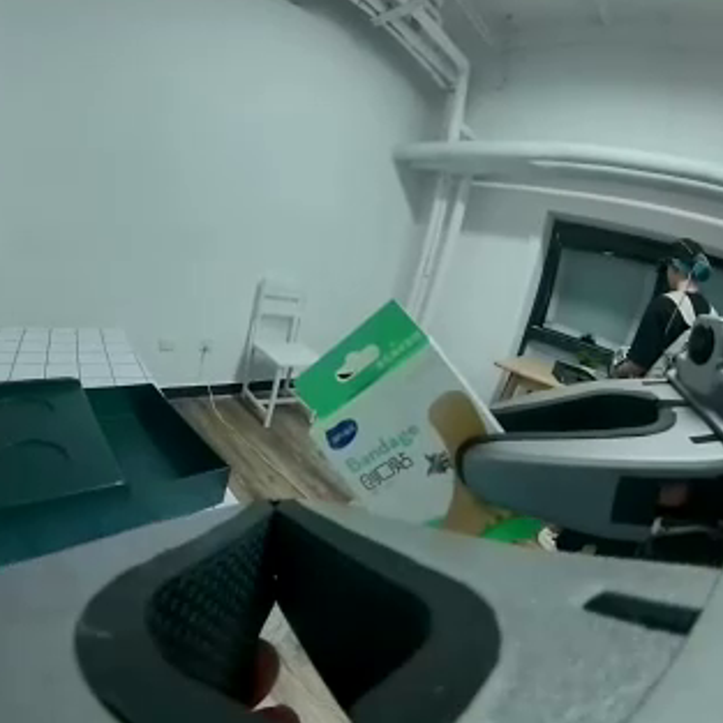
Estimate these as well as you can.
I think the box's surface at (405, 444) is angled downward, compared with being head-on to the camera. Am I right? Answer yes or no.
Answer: yes
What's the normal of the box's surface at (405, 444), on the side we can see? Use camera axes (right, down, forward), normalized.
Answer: x=-0.15, y=0.23, z=-0.96
